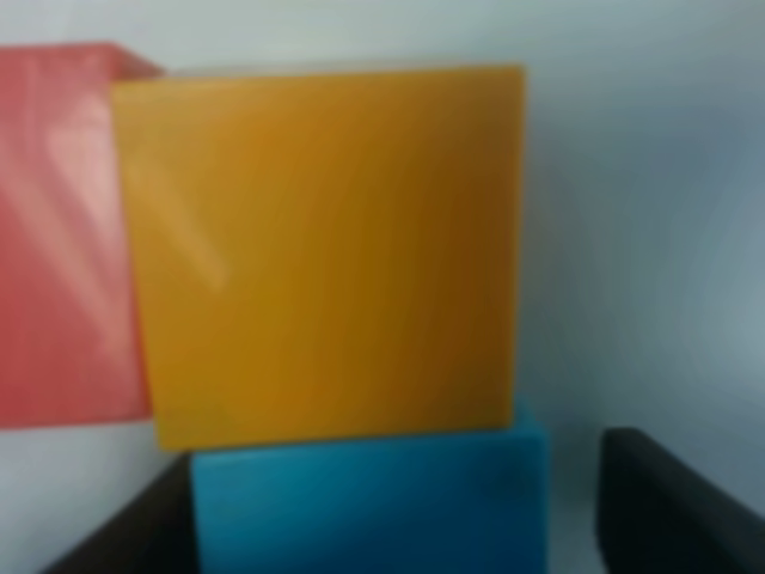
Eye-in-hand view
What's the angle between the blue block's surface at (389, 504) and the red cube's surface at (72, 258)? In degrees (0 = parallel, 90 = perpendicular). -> 3 degrees.
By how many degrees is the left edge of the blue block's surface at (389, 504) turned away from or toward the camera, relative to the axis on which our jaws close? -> 3 degrees toward.
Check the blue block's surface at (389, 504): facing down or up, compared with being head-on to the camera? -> Down.
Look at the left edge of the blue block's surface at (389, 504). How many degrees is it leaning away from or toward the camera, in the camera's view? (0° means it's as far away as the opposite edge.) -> 4 degrees toward.
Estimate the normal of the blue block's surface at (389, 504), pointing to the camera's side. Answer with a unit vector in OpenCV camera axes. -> x=0.05, y=0.16, z=-0.99
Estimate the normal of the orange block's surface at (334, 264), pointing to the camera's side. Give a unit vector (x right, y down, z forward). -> x=0.07, y=0.17, z=-0.98
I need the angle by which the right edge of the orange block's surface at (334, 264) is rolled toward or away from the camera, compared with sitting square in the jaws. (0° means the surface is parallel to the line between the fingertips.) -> 3 degrees away.
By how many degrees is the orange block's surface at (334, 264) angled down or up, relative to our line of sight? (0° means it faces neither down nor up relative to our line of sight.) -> 8 degrees down.
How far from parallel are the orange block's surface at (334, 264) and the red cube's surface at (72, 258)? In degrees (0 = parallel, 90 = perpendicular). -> 3 degrees.
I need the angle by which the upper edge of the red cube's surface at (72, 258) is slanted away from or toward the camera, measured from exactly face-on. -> 6 degrees toward.
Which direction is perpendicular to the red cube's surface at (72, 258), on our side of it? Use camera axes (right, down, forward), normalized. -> x=0.10, y=0.13, z=-0.99
